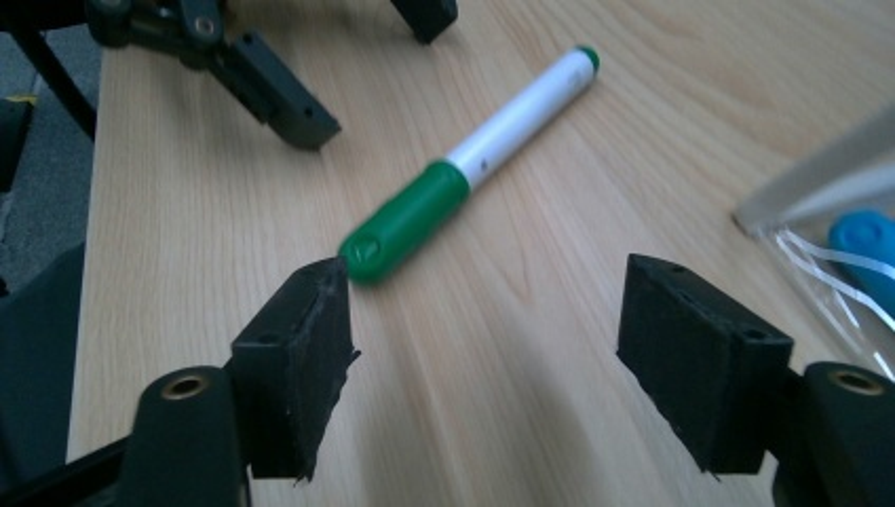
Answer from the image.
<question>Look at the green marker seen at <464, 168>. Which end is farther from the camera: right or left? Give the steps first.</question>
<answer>Ends: right <594, 51>; left <348, 274>
Axis, left to right (right, down, forward): x=0.63, y=-0.64, z=0.44
Result: right</answer>
